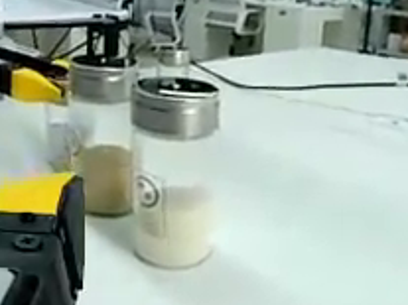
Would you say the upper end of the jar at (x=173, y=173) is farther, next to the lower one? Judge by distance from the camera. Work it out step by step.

Ends: upper (x=175, y=78); lower (x=174, y=267)
Axis, lower to upper (right, down, forward): (0.04, -0.90, -0.43)
Result: No.

